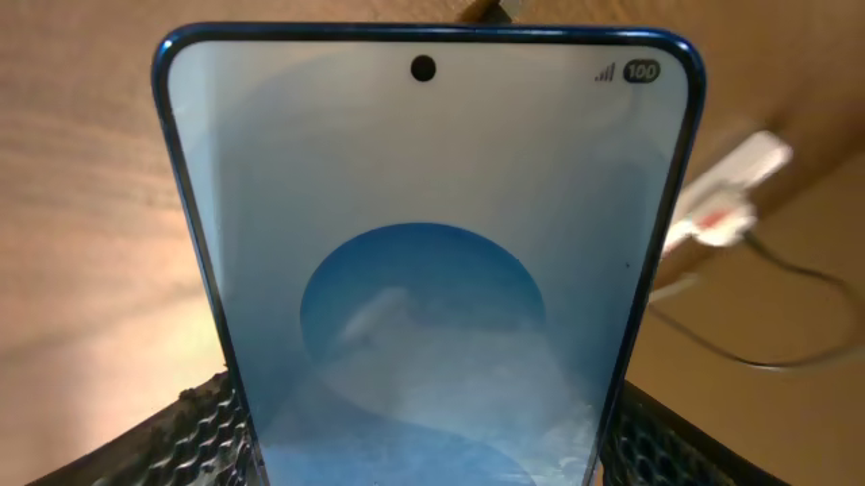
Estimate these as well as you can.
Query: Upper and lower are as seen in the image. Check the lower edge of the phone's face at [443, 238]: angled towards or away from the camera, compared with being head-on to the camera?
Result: Away
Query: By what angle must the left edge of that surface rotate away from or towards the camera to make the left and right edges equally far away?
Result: 0 deg
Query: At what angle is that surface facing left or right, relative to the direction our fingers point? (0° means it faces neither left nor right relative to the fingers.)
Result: Left by 1 deg
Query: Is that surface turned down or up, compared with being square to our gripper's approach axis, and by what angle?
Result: 0 deg
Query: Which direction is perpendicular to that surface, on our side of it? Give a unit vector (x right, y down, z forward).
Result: [-0.02, 0.44, -0.90]
